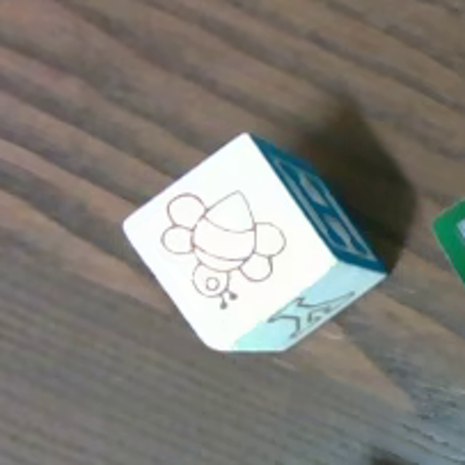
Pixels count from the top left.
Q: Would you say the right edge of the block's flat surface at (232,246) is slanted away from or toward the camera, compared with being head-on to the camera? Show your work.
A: Normal (right, down, forward): x=-0.47, y=-0.13, z=-0.87
Result: Toward
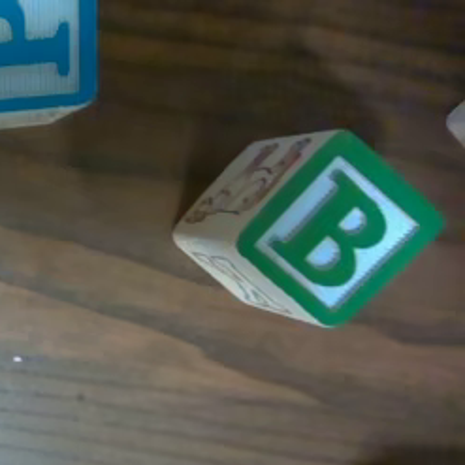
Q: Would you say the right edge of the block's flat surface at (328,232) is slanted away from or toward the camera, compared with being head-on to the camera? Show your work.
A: Normal (right, down, forward): x=0.45, y=0.06, z=-0.89
Result: Away
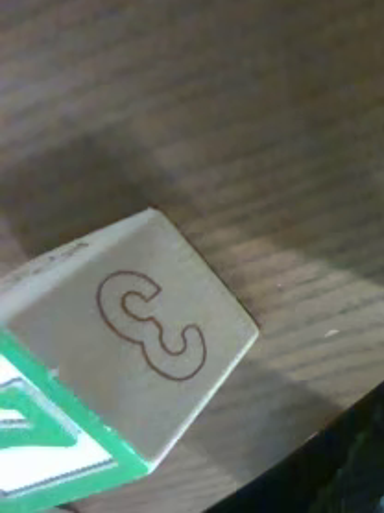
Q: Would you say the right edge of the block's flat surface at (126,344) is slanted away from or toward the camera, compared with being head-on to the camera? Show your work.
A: Normal (right, down, forward): x=0.64, y=-0.30, z=-0.71
Result: Away
